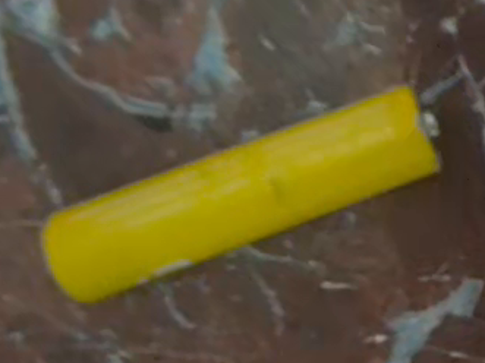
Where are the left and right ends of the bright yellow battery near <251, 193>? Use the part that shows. <50, 271> and <425, 124>
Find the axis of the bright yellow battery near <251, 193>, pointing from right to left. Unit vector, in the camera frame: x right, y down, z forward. x=-0.90, y=0.36, z=0.25
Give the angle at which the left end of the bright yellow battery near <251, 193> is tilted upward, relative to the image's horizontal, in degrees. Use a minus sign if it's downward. -21
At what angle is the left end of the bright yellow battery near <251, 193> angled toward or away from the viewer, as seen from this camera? Away by 15°
